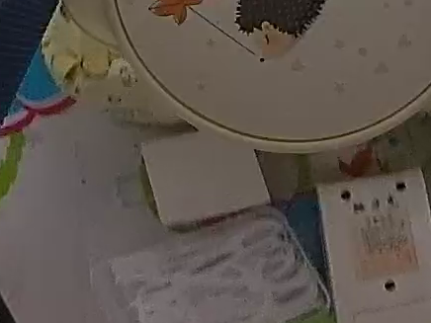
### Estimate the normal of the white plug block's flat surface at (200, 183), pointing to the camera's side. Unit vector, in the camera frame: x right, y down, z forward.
[-0.06, -0.10, -0.99]

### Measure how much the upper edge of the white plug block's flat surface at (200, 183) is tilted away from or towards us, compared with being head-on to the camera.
4 degrees away

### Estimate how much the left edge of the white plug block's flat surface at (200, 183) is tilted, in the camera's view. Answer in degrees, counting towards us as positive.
-5

